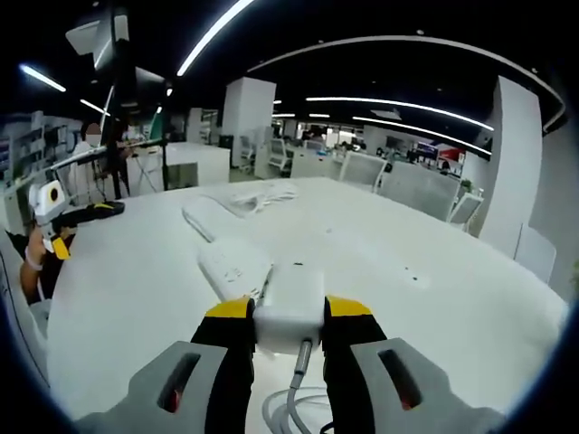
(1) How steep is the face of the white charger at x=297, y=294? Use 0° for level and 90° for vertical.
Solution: 4 deg
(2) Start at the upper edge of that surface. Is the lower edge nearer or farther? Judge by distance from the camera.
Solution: nearer
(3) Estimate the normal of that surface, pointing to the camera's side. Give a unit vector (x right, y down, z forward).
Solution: (0.13, -0.93, -0.34)
